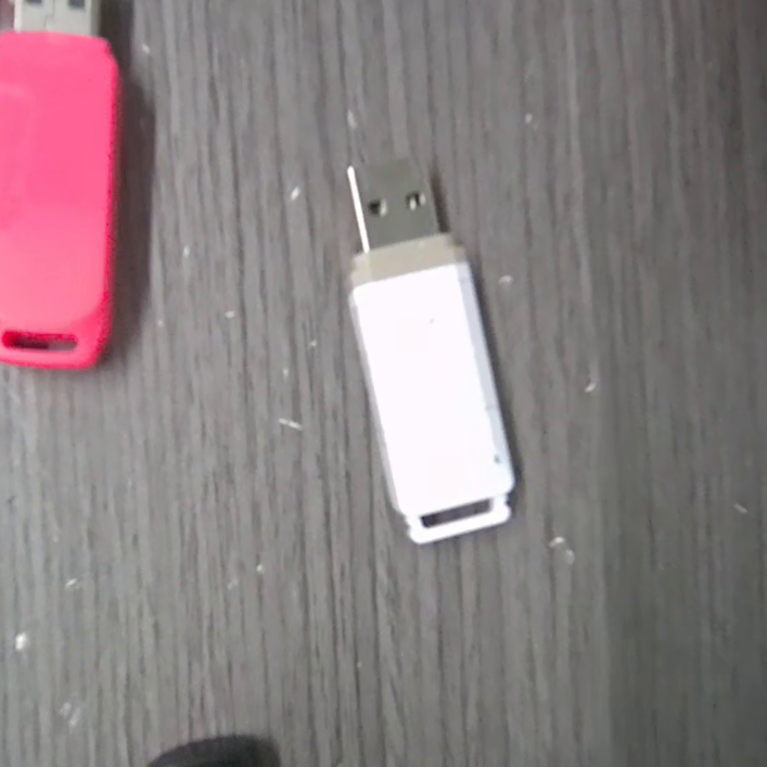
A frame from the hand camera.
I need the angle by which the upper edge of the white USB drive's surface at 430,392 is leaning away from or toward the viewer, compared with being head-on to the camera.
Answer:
4 deg away
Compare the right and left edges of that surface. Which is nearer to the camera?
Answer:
left
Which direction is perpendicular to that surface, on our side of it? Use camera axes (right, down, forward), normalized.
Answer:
(0.14, -0.08, -0.99)
